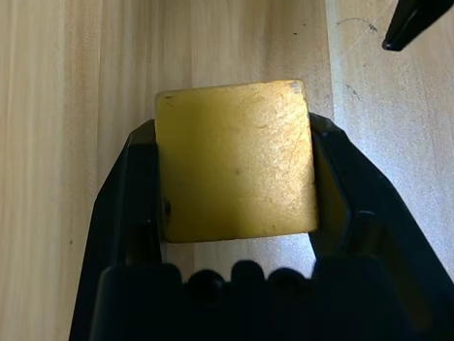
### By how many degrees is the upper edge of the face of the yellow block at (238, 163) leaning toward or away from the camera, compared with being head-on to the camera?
1 degree toward

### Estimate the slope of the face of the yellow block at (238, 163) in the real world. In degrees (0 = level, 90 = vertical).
5 degrees

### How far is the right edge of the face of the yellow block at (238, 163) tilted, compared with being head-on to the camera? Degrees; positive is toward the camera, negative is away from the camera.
-5

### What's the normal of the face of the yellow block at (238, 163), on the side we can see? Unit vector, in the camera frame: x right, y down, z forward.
[0.06, 0.04, -1.00]

